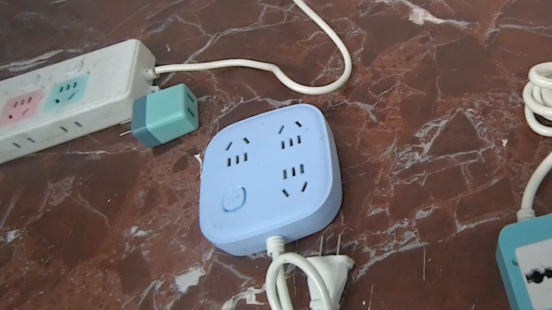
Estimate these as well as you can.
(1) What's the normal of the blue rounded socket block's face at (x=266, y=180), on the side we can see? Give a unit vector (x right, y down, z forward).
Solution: x=-0.40, y=-0.50, z=-0.77
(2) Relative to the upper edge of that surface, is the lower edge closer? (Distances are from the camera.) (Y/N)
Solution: Y
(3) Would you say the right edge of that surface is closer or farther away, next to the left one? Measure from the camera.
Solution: Closer.
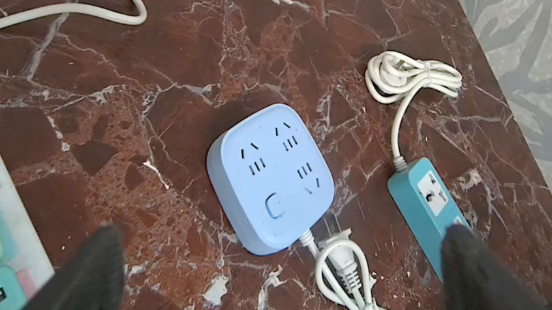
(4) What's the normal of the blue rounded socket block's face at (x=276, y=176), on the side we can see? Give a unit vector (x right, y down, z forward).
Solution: x=0.55, y=-0.29, z=-0.78
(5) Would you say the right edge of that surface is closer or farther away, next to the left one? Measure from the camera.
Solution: Farther away.
